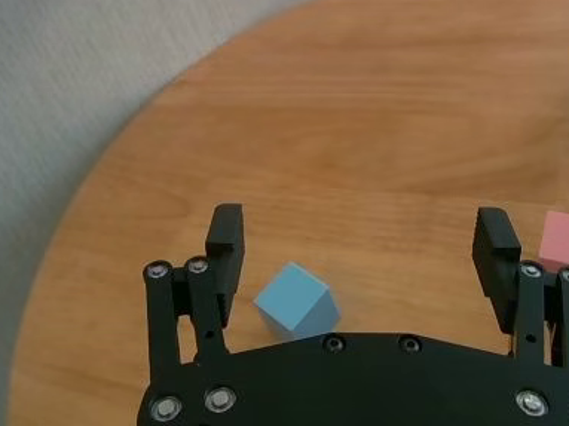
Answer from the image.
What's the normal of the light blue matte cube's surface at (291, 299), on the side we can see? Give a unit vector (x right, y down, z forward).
[-0.27, -0.61, -0.75]
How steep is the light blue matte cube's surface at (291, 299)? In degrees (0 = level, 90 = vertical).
1°
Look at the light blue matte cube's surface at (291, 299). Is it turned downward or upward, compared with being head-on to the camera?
Up
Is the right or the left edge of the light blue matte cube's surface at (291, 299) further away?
Left
